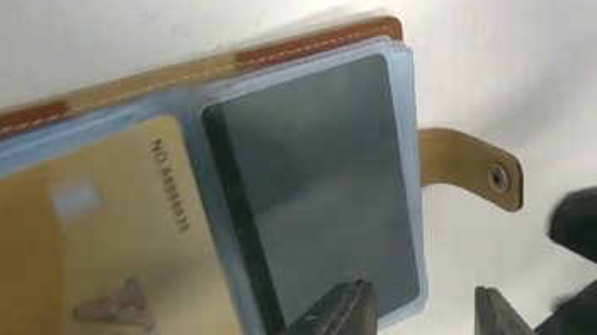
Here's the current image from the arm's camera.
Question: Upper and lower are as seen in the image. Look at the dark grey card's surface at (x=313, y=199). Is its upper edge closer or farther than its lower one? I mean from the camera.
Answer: closer

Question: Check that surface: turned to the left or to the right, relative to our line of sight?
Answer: to the right

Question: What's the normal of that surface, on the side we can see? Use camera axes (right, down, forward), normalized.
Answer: (0.53, 0.24, -0.81)

